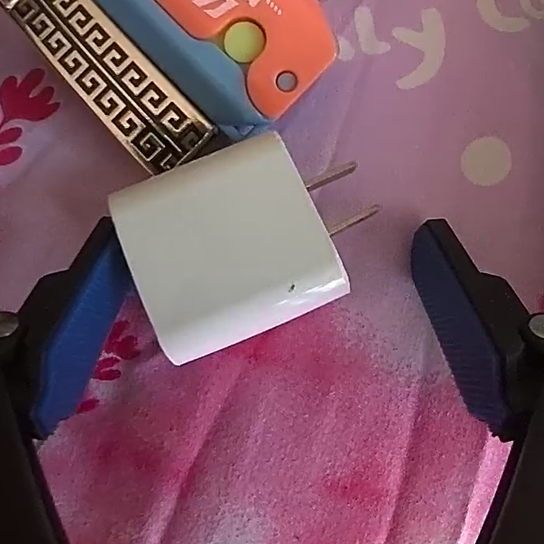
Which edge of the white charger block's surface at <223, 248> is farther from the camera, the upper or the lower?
upper
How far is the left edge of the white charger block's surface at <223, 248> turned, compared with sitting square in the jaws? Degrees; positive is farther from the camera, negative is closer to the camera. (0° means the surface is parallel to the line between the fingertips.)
2
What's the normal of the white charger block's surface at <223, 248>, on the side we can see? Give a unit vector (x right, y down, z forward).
(-0.03, -0.10, -1.00)
